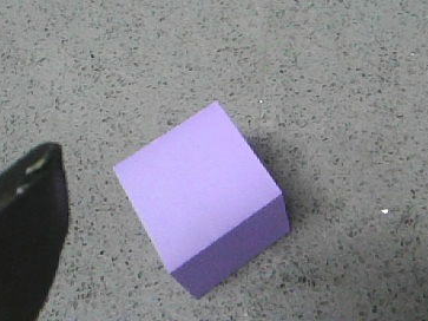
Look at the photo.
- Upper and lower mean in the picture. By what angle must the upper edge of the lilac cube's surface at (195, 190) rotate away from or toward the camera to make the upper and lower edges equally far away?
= Turn it toward the camera by 18°.
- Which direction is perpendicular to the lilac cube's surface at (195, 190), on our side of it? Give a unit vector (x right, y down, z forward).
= [-0.16, -0.35, -0.92]
